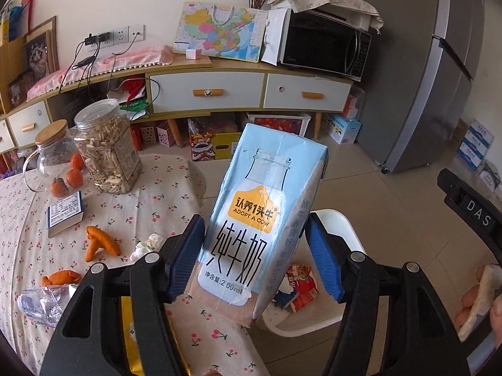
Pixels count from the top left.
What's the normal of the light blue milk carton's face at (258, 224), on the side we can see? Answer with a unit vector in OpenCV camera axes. x=-0.27, y=-0.16, z=-0.95
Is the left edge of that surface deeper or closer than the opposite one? Deeper.
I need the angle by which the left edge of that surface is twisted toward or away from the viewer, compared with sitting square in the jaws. 15° away from the viewer.
